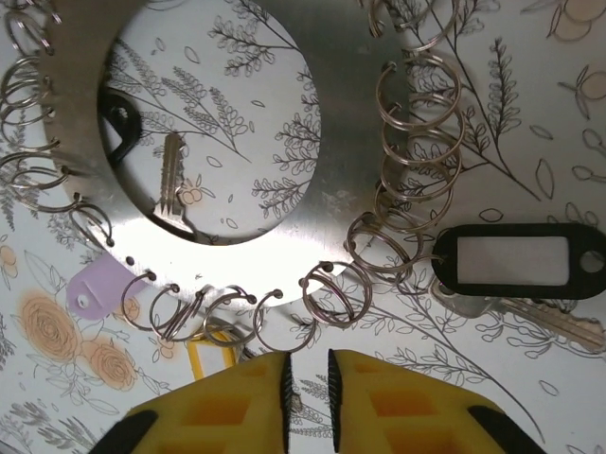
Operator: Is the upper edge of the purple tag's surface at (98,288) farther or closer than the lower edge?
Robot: Closer
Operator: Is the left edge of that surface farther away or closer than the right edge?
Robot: Farther away
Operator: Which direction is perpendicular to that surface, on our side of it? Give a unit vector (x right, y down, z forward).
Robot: x=-0.13, y=0.15, z=-0.98
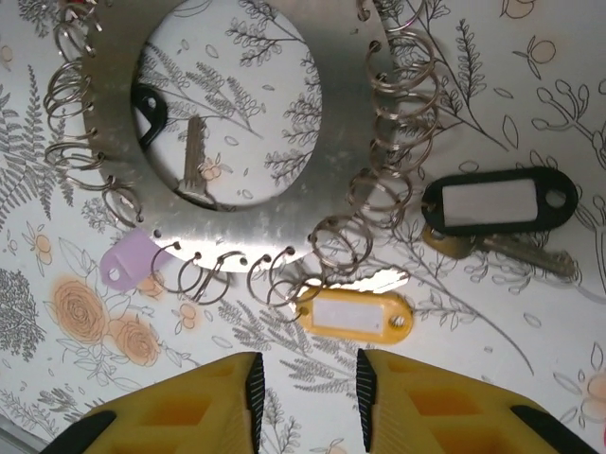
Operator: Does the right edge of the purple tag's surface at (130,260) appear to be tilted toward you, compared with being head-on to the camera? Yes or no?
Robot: Yes
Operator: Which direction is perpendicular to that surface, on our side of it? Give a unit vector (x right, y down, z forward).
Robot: x=-0.13, y=0.03, z=-0.99
